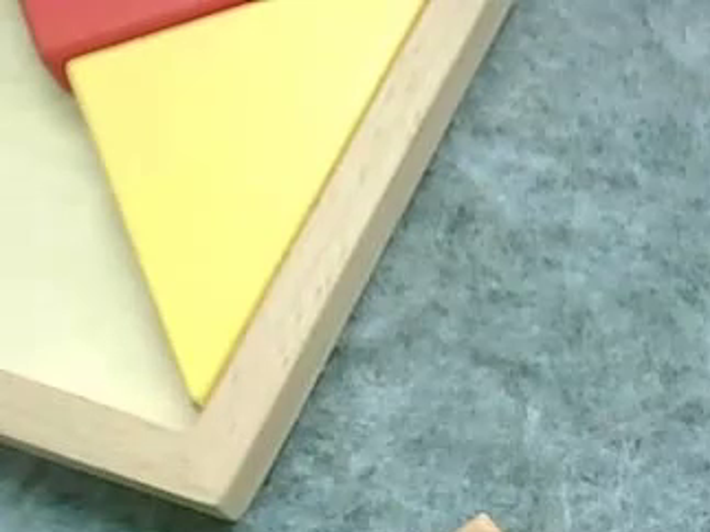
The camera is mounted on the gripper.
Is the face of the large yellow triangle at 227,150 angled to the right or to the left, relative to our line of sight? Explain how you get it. Normal (right, down, forward): (-0.26, -0.51, -0.82)
Result: Left
